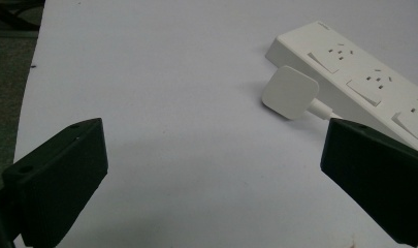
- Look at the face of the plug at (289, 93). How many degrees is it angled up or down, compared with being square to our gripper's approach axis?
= Down by 2 deg.
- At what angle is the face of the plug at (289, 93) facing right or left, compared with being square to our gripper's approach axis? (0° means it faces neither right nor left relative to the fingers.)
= Left by 25 deg.
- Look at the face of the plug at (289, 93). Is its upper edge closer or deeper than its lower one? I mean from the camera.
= Closer.
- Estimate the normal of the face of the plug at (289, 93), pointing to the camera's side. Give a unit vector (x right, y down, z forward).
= [-0.38, 0.30, -0.88]
